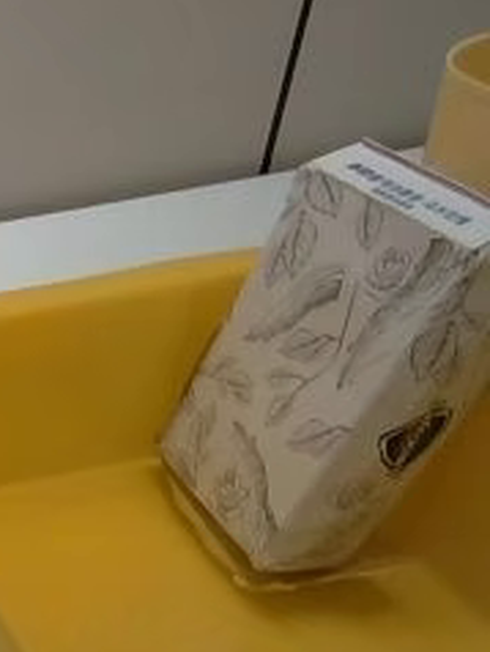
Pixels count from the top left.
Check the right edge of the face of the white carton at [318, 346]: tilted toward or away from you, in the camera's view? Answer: Toward me.
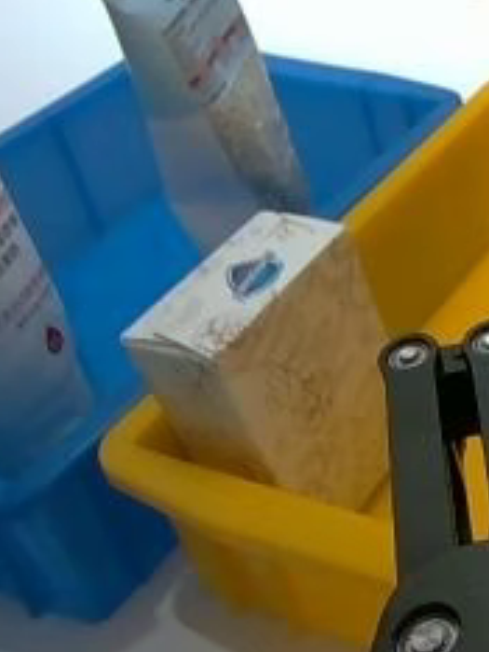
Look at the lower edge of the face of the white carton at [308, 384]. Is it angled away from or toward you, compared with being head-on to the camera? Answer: Away from me.
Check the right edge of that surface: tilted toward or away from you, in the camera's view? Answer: Away from me.
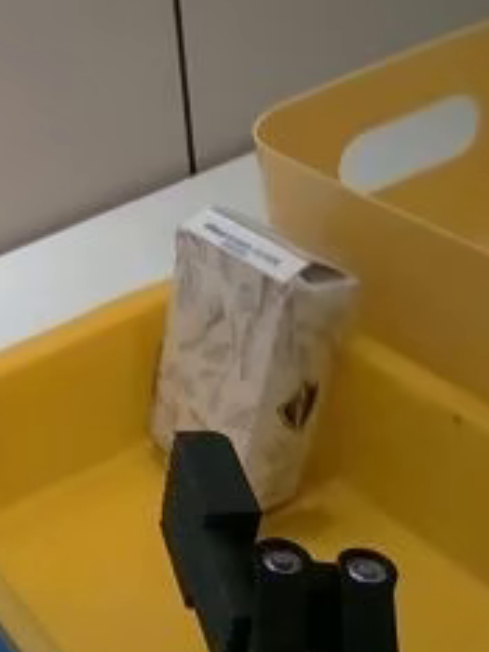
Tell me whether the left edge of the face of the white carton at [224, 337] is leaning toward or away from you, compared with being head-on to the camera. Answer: Away from me.
